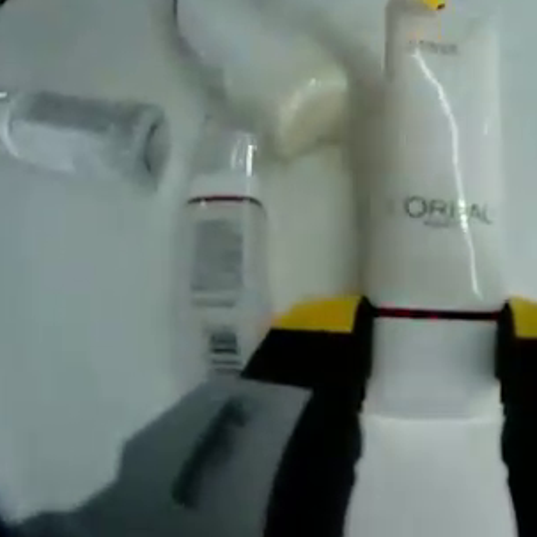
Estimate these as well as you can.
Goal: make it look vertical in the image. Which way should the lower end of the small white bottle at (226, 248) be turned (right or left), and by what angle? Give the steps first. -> Ends: lower (239, 373); upper (229, 121)
Result: Turn it left by 2°.
